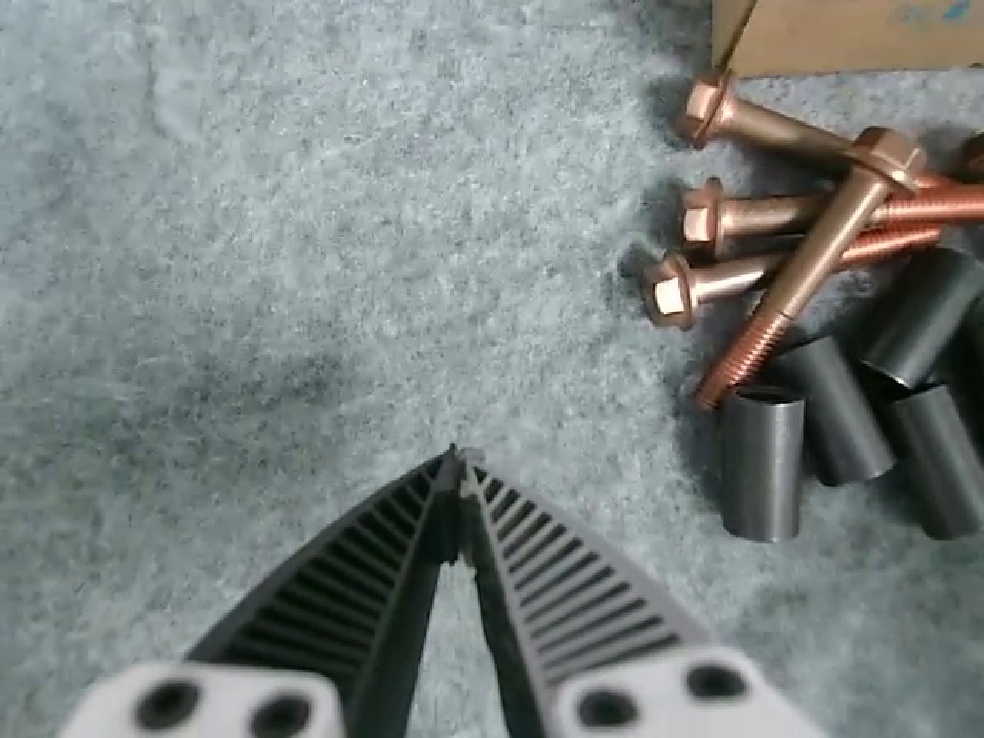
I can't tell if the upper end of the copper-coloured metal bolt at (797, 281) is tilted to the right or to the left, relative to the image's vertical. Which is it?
Right.

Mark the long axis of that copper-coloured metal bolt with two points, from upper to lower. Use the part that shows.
(902, 136) and (705, 407)

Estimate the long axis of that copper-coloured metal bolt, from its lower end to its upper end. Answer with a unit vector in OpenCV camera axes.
[0.52, -0.82, -0.23]

